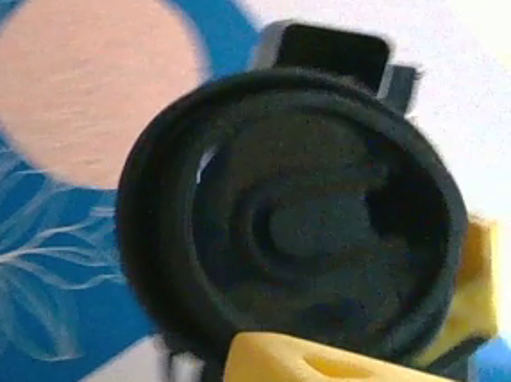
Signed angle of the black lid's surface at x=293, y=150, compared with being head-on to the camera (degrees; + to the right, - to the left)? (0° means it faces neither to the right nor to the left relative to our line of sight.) 29
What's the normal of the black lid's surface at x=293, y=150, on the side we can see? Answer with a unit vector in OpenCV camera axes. (0.44, 0.01, -0.90)
